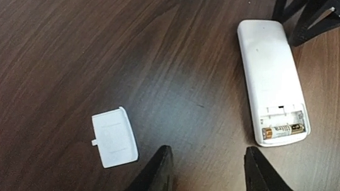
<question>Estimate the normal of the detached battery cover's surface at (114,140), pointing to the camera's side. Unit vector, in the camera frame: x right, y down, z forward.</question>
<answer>(-0.06, -0.29, -0.96)</answer>
